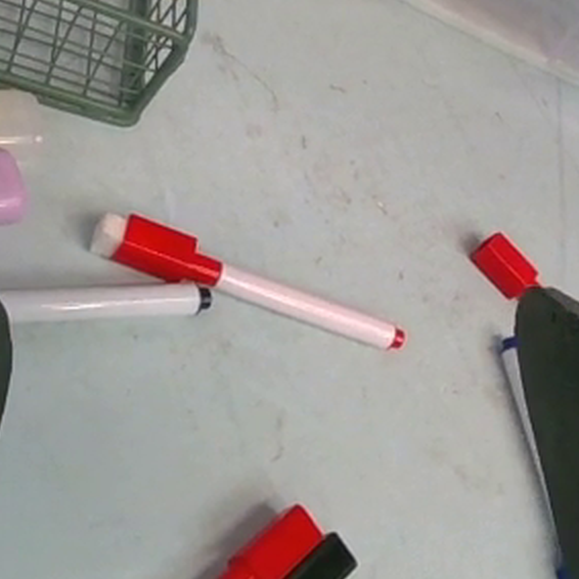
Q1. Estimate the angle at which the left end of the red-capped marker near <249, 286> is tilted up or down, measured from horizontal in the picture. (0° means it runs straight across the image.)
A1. Up by 21 deg.

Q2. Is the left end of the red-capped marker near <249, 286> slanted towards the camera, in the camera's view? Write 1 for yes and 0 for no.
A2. 1

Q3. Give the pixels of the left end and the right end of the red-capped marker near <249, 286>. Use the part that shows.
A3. <96, 228> and <403, 344>

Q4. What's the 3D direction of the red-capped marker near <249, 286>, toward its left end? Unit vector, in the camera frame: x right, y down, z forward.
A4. x=-0.84, y=-0.32, z=-0.43

